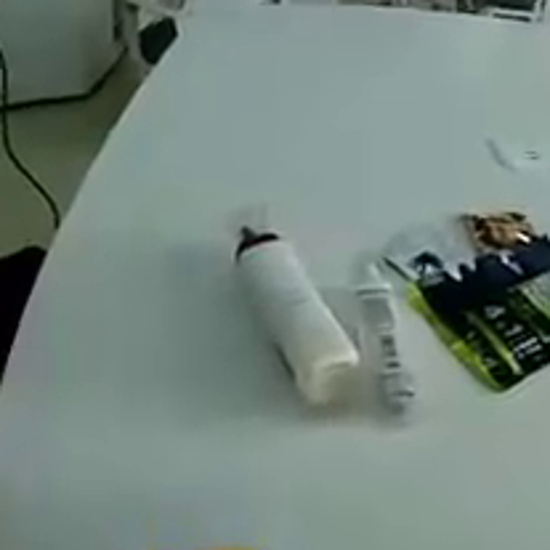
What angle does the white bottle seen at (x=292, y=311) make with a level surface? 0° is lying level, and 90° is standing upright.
2 degrees
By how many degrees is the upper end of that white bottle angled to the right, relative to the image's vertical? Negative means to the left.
-31
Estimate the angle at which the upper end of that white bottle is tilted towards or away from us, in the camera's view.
42 degrees away from us
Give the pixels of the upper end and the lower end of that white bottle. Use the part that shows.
(x=245, y=227) and (x=344, y=392)
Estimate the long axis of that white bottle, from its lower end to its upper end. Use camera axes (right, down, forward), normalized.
x=-0.37, y=-0.61, z=0.70
